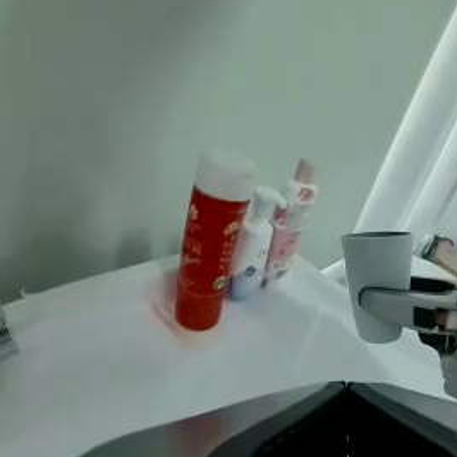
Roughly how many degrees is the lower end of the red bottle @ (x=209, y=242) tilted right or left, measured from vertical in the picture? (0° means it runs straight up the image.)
left by 11°
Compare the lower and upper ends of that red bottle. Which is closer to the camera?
upper
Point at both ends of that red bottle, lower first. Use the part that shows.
(x=196, y=331) and (x=229, y=156)
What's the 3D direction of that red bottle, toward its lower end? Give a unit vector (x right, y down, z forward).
x=-0.21, y=0.87, z=0.44
